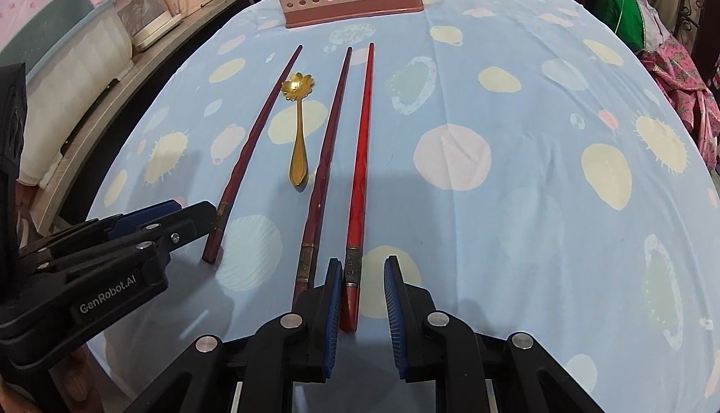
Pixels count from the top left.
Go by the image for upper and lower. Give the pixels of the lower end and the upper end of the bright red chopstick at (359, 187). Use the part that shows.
(347, 331) and (371, 43)
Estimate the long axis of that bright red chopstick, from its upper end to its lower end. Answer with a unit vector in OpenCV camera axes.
(-0.07, 0.86, -0.50)
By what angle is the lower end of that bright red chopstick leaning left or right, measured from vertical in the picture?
Left by 5°.
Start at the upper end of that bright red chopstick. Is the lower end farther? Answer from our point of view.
No.
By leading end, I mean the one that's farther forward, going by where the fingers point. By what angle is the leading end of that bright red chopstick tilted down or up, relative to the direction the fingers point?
Up by 43°.
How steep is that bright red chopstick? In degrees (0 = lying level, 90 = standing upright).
0°.
